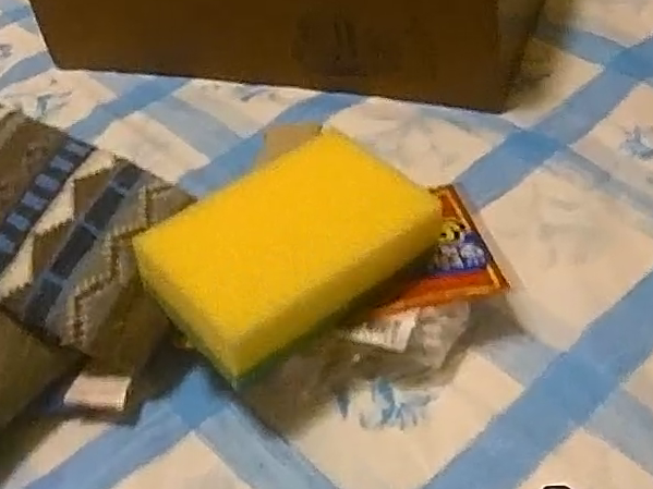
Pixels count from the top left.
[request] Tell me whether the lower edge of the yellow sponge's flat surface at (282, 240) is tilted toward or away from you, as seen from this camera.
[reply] toward me
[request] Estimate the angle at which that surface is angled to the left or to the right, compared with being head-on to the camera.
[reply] 4 deg to the left
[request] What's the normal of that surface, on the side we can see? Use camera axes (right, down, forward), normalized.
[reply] [-0.01, -0.67, -0.74]
